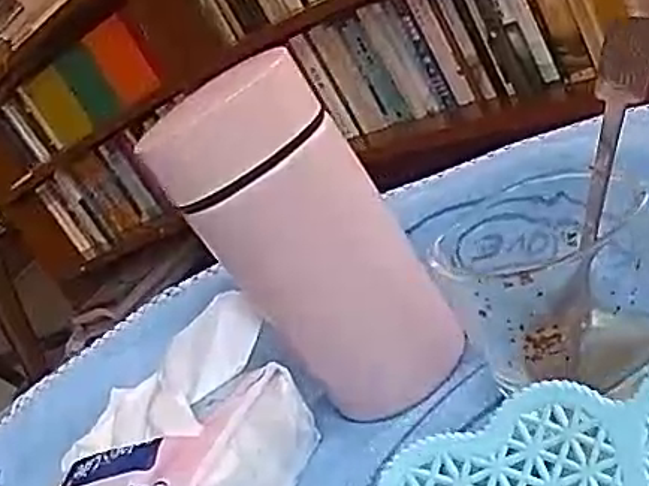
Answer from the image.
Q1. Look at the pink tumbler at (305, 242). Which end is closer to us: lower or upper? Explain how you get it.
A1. Ends: upper (196, 89); lower (417, 400)
Axis, lower to upper (right, down, forward): (-0.53, -0.76, -0.38)
Result: The upper end

